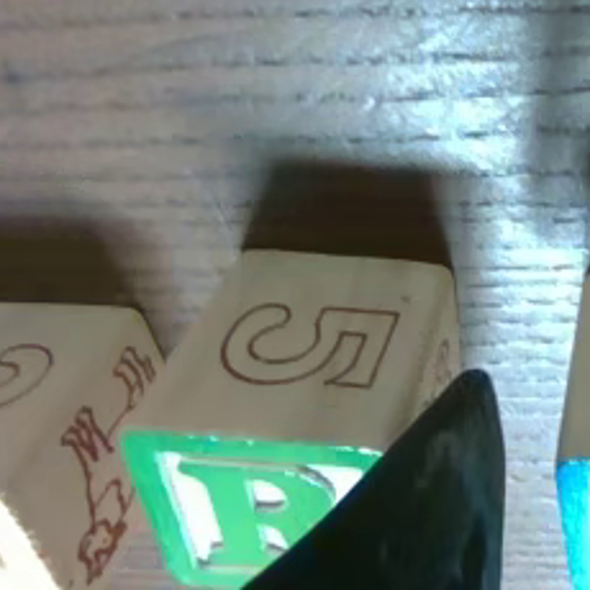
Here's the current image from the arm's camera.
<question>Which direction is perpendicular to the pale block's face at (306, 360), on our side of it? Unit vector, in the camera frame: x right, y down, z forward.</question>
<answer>x=-0.17, y=-0.71, z=-0.68</answer>
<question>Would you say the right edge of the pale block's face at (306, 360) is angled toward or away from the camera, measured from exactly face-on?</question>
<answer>toward</answer>
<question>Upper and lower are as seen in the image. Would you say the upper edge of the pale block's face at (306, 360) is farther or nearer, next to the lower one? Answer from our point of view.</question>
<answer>farther</answer>
